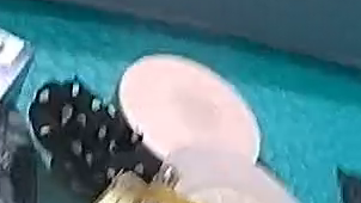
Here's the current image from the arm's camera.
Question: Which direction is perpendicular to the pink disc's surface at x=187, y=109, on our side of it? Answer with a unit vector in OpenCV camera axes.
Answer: (0.43, -0.67, -0.61)

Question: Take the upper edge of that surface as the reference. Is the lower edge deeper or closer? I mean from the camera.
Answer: Closer.

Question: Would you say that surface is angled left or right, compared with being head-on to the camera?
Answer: Right.

